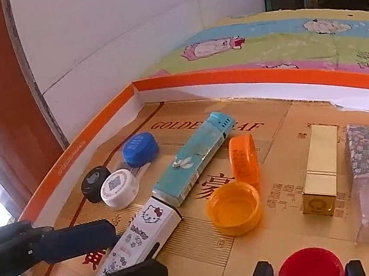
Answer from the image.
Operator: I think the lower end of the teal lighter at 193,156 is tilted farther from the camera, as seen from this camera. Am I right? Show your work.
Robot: Ends: lower 161,201; upper 228,113
Axis, upper to lower (right, down, forward): x=-0.55, y=0.63, z=-0.55
Result: No.
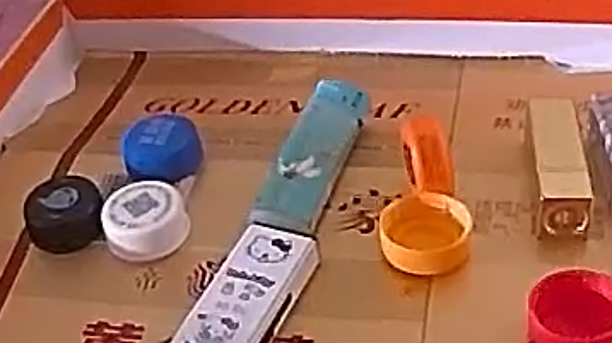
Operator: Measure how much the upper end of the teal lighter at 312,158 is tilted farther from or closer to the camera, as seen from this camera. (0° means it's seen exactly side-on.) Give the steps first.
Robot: Ends: upper 350,82; lower 274,233
Axis, lower to upper (right, down, forward): x=0.31, y=-0.61, z=0.73
Result: Farther by 48°.
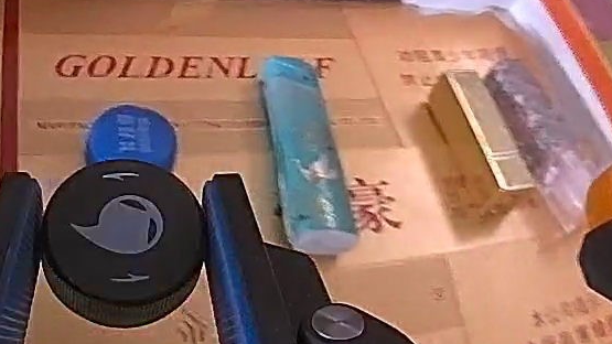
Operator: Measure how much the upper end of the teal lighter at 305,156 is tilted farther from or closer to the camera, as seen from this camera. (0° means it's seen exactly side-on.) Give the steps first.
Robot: Ends: upper 284,53; lower 323,258
Axis, lower to upper (right, down, forward): x=-0.17, y=-0.85, z=0.51
Result: Farther by 33°.
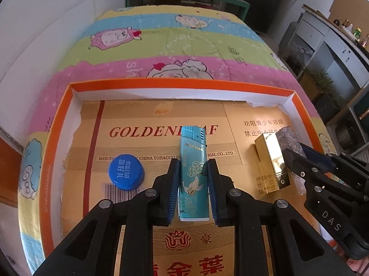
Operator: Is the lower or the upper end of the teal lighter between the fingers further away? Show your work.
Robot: Ends: lower 193,221; upper 193,126
Axis, upper to lower (right, down, forward): x=-0.04, y=0.88, z=-0.47
Result: Upper.
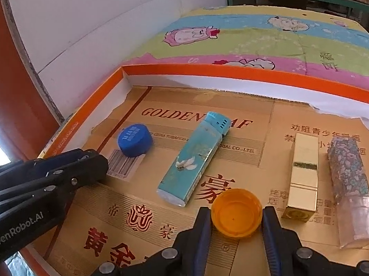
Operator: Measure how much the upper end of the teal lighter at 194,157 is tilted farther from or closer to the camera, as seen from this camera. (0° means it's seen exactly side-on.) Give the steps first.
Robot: Ends: upper 223,114; lower 166,201
Axis, lower to upper (right, down, forward): x=0.51, y=-0.69, z=0.52
Result: Farther by 30°.
